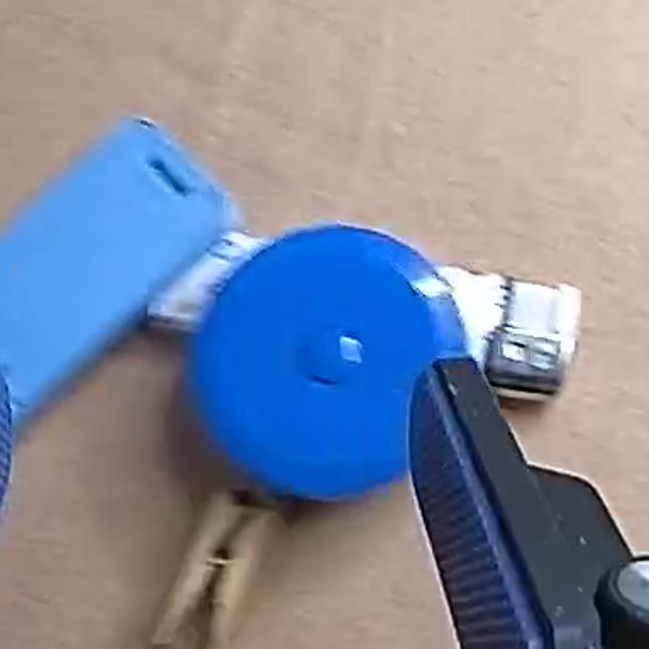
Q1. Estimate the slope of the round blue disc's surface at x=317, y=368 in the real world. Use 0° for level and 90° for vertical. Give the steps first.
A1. Normal (right, down, forward): [-0.06, -0.23, -0.97]
Up: [-0.06, -0.24, -0.97]
Result: 0 deg

